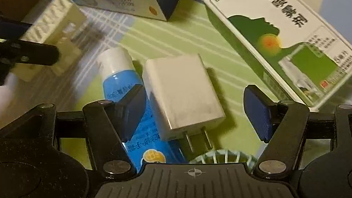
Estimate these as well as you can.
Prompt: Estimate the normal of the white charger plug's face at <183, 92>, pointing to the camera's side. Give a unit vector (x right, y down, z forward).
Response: (0.12, -0.40, -0.91)

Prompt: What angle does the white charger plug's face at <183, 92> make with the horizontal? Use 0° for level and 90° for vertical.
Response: 24°.

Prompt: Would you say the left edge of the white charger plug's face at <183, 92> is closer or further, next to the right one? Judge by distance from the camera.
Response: Closer.

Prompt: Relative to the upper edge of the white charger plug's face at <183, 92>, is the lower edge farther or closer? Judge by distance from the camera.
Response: Closer.

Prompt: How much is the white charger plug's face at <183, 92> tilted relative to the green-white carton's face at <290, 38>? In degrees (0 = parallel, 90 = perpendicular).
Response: 25°.

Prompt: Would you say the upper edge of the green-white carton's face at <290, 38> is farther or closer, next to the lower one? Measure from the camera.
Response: Farther.

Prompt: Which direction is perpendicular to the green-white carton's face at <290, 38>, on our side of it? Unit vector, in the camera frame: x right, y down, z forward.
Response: (-0.28, -0.26, -0.92)

